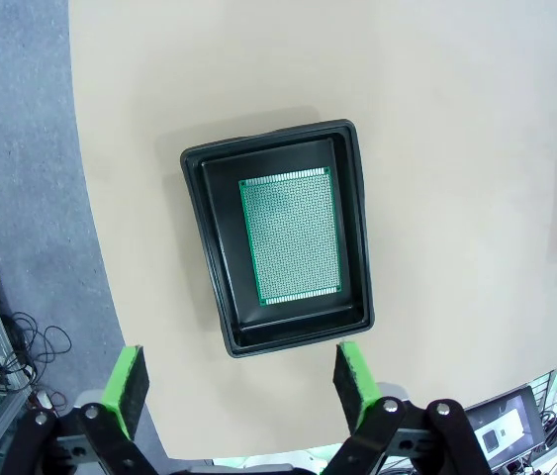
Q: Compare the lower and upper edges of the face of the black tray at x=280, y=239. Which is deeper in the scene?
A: lower
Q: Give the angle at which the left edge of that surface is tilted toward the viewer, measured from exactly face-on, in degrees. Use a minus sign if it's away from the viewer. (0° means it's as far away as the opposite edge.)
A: 7
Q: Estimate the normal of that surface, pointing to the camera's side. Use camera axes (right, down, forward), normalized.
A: [0.11, 0.30, -0.95]
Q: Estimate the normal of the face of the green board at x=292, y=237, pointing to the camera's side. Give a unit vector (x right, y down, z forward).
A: [0.11, 0.30, -0.95]
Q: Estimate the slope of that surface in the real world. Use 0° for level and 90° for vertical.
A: 1 degree
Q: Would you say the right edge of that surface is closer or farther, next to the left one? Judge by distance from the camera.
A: farther
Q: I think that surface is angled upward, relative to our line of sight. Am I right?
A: no
